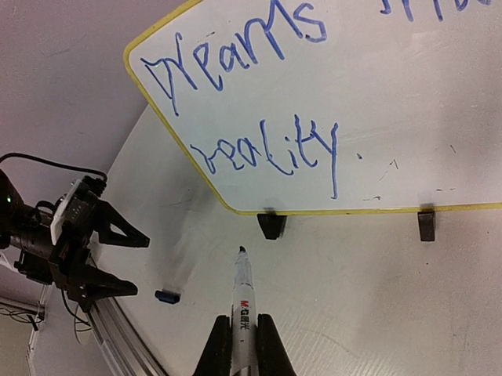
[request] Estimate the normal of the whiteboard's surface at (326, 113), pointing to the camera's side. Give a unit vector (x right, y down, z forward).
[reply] x=-0.39, y=0.70, z=-0.60
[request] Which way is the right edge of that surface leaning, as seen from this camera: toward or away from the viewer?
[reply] toward
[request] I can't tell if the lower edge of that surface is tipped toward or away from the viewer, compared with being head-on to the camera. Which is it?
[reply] away
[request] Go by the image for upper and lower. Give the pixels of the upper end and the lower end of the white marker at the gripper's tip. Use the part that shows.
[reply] (242, 246) and (245, 375)
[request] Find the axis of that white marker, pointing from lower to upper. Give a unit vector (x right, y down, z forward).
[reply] x=-0.04, y=-0.31, z=0.95
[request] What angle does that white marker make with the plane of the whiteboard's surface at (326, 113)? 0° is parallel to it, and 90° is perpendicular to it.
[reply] 51°
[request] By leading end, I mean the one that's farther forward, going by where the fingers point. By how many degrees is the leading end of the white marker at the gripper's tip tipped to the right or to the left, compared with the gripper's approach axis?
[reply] 1° left
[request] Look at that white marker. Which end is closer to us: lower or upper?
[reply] lower
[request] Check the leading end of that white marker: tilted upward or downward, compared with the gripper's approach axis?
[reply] down
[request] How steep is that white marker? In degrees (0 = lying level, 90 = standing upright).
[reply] 33°
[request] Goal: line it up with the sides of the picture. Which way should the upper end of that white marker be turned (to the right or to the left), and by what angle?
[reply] turn it 1° right
